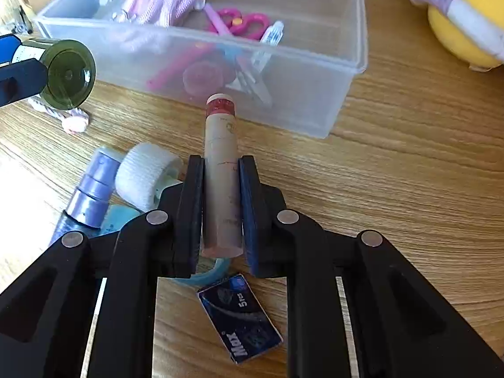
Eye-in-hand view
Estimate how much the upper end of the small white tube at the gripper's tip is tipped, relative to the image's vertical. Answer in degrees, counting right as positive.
-1
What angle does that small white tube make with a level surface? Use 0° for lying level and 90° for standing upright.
11 degrees
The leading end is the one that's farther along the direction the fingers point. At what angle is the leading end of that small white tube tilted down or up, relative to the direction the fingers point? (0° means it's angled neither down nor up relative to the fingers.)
up by 24 degrees
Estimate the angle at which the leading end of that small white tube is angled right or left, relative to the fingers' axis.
0 degrees
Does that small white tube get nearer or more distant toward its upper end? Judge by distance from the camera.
more distant
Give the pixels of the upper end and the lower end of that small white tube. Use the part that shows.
<220, 94> and <222, 257>
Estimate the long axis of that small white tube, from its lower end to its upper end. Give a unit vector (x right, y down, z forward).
x=-0.08, y=-0.84, z=0.53
